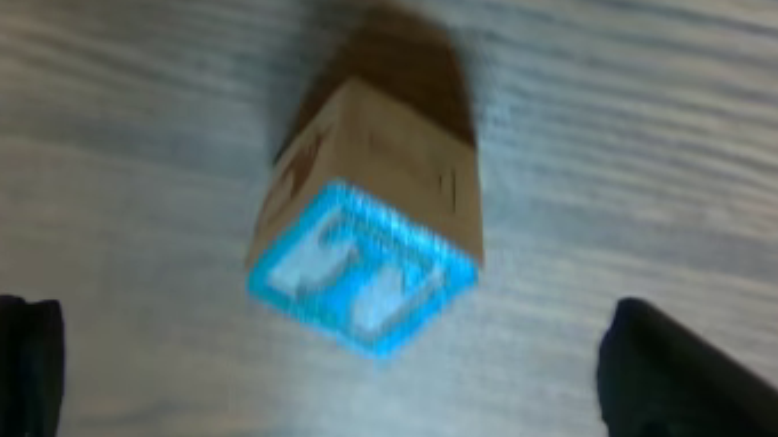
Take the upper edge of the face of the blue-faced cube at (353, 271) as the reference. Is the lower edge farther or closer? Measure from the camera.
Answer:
Farther
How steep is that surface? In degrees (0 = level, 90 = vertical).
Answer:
2°
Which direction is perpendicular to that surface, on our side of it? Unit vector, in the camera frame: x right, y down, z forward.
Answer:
x=-0.05, y=0.66, z=-0.75
